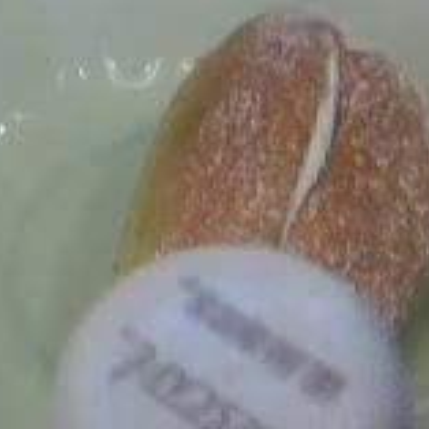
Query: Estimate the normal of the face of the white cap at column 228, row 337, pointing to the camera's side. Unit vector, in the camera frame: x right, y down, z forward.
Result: [-0.01, -0.71, -0.70]
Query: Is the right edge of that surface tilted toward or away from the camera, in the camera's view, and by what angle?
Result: 0 deg
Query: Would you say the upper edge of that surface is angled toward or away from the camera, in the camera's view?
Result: Away
